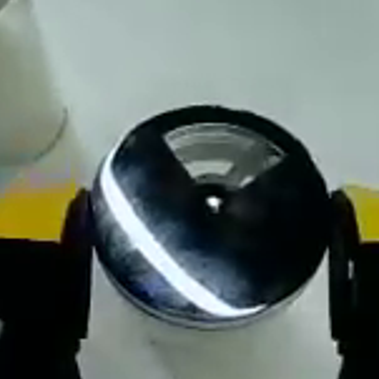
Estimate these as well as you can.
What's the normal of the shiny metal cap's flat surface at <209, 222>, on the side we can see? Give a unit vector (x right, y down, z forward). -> x=-0.04, y=-0.29, z=-0.96
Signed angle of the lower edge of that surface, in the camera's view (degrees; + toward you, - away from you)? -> 13
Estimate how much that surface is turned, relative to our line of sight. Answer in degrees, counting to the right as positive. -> 0
